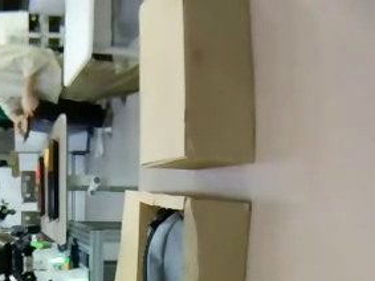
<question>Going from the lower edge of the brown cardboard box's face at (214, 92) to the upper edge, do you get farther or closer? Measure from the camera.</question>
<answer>farther</answer>
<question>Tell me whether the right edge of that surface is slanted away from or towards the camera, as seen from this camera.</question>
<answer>away</answer>
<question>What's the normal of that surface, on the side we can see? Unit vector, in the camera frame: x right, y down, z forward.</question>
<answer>x=0.34, y=-0.11, z=-0.93</answer>
